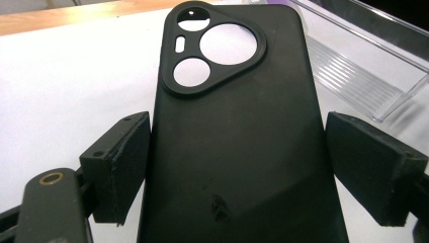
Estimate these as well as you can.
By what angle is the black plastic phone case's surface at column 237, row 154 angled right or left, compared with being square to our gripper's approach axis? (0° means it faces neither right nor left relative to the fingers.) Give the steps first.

Normal (right, down, forward): (0.00, -0.39, -0.92)
Fingers: (0.00, -0.30, 0.95)
Result: 0 deg.

